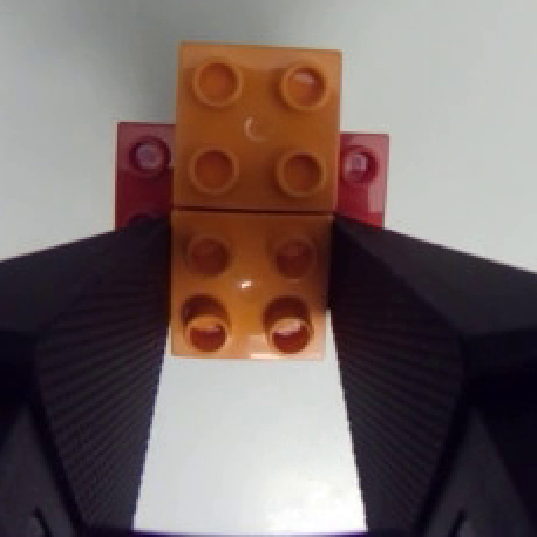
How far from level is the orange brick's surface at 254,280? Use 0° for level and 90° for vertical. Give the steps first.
Normal (right, down, forward): x=0.02, y=0.28, z=-0.96
Up: x=0.04, y=0.13, z=-0.99
Result: 9°
